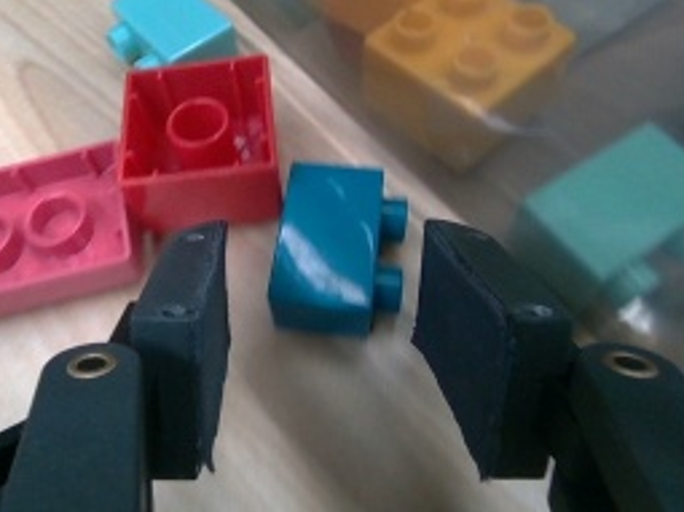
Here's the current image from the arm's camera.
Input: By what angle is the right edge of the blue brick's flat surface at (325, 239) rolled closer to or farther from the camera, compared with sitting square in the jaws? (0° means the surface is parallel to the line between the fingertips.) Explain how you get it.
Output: Normal (right, down, forward): [0.00, -0.44, -0.90]
Line between the fingertips: [0.99, 0.00, 0.12]
Result: Closer to the camera by 6°.
